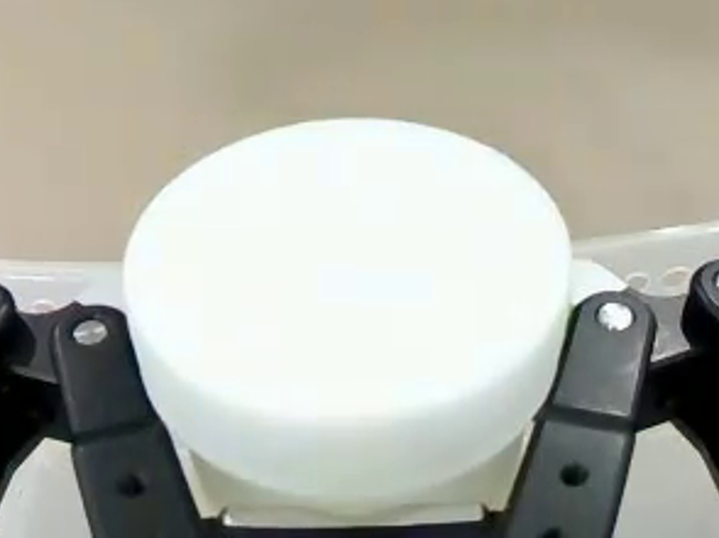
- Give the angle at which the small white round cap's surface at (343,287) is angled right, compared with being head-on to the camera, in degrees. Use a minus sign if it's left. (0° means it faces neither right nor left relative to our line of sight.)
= -6
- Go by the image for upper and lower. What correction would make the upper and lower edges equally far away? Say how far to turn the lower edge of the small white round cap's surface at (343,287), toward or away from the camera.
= Turn it 44° away from the camera.
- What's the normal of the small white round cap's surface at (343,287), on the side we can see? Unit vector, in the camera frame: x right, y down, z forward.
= x=-0.06, y=-0.71, z=-0.70
